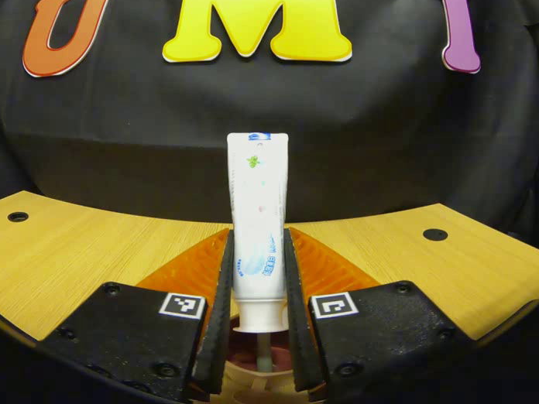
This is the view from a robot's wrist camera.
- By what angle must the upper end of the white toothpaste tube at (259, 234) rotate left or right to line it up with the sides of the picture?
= turn it 1° right
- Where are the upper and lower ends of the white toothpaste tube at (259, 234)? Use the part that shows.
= (258, 133) and (261, 332)
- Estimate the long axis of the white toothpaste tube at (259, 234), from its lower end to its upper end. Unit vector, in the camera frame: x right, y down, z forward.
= x=-0.02, y=-0.97, z=0.23
